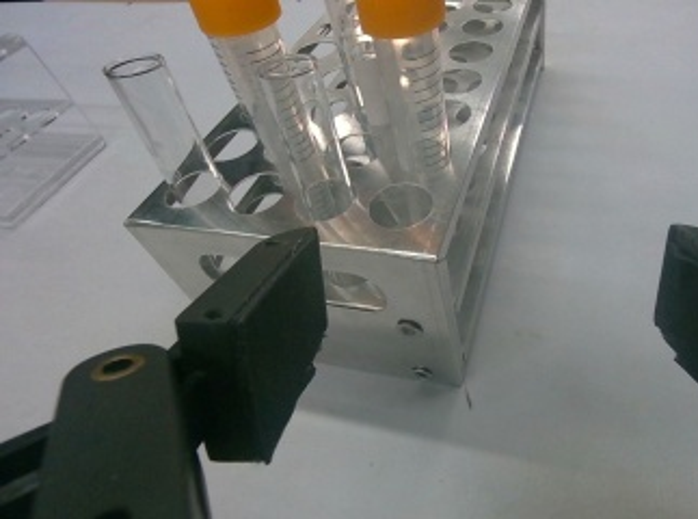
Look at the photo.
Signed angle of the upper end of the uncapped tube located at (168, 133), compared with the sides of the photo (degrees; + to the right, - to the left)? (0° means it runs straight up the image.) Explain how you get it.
Ends: upper (127, 58); lower (204, 199)
Result: -28

